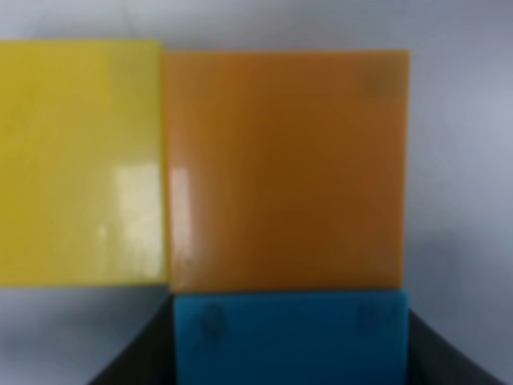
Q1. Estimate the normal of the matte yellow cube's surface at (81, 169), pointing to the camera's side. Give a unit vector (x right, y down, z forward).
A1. [0.00, 0.12, -0.99]

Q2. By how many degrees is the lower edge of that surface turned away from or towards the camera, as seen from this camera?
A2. away from the camera by 4°

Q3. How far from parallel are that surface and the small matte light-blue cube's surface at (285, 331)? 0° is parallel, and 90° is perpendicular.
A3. 1°

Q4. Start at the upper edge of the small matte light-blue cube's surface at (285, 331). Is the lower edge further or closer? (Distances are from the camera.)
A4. further

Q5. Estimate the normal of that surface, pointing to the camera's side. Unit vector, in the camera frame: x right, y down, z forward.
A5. [-0.01, 0.10, -0.99]

